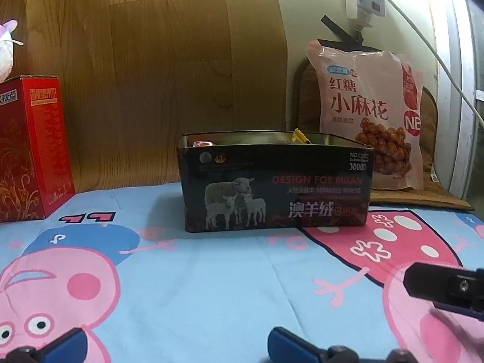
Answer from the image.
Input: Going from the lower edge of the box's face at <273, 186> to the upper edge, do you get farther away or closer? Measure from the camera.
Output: Closer
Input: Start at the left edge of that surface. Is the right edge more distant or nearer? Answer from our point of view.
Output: More distant
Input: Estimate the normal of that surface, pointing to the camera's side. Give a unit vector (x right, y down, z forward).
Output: (0.17, 0.27, -0.95)
